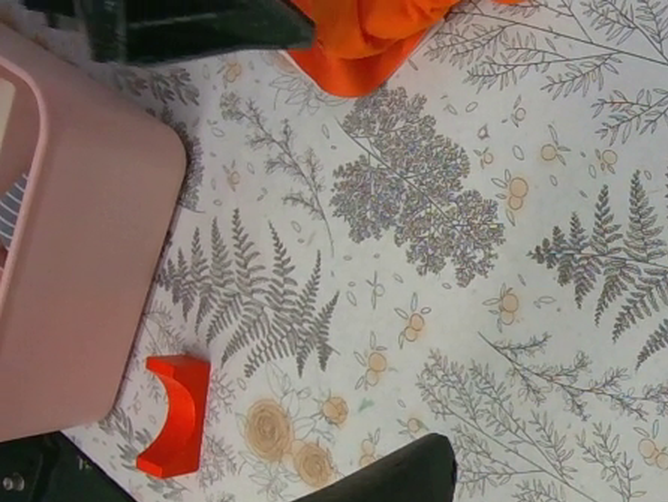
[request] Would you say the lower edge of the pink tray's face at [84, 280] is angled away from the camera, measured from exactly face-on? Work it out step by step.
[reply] Normal (right, down, forward): [0.72, 0.42, -0.56]
Result: Yes
